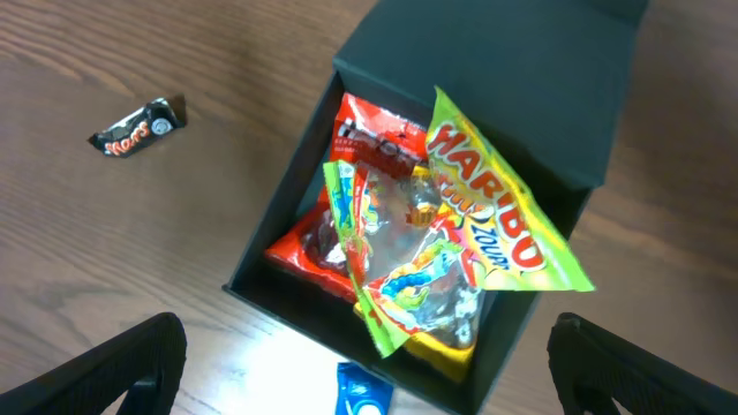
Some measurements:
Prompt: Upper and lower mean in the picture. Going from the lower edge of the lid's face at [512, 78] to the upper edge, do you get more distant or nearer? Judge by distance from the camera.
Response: more distant

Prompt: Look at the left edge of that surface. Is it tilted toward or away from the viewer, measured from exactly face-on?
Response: toward

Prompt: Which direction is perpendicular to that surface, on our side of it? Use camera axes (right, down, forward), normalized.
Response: (0.09, -0.32, -0.94)

